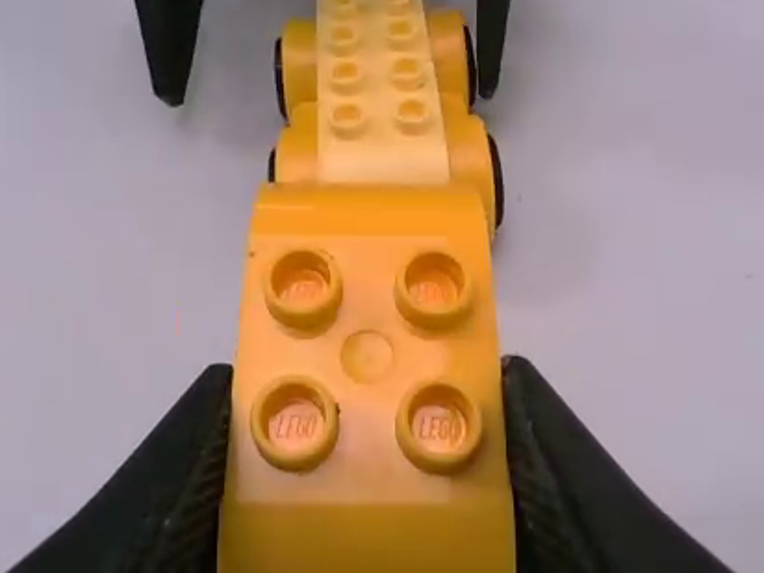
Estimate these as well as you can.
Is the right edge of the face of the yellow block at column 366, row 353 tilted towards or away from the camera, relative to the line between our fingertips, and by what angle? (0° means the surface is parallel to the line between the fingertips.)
Towards the camera by 1 degree

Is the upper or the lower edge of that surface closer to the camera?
The lower edge

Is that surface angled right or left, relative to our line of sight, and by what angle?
Left by 1 degree

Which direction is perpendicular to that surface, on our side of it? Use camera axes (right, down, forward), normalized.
[0.00, -0.37, -0.93]

